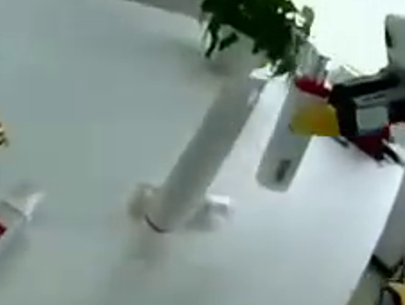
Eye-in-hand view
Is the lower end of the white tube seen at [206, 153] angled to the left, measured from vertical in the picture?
yes
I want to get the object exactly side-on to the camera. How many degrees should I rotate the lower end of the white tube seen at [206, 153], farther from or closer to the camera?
turn it closer to the camera by 22 degrees
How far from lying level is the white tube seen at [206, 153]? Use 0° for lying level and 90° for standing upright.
87 degrees
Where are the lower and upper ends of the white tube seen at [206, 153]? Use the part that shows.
[159, 231] and [251, 74]
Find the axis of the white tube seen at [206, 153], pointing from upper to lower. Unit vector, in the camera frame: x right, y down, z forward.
[-0.47, 0.80, 0.36]
